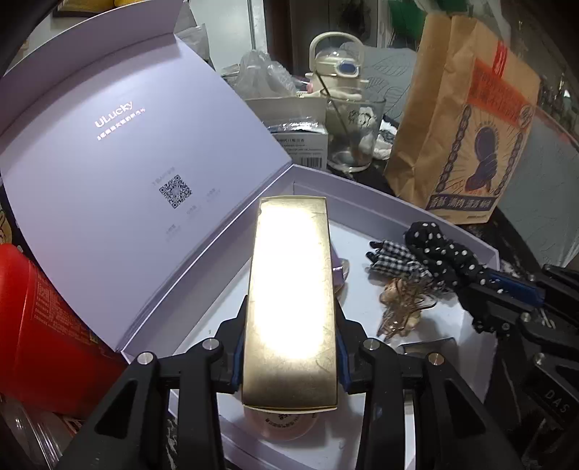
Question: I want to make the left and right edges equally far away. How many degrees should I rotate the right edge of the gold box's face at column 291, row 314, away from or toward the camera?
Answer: 0°

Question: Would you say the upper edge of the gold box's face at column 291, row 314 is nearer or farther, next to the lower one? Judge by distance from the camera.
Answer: farther

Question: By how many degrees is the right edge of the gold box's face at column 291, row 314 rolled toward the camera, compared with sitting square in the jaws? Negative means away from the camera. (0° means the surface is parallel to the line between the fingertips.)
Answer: 2

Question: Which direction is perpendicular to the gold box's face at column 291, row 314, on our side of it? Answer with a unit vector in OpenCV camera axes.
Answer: (-0.01, -0.58, -0.82)

